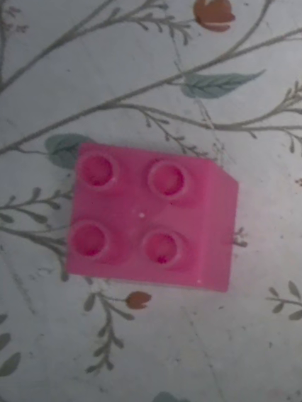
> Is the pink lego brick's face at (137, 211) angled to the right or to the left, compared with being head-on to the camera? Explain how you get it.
Normal (right, down, forward): [-0.45, -0.18, -0.88]
Result: to the left
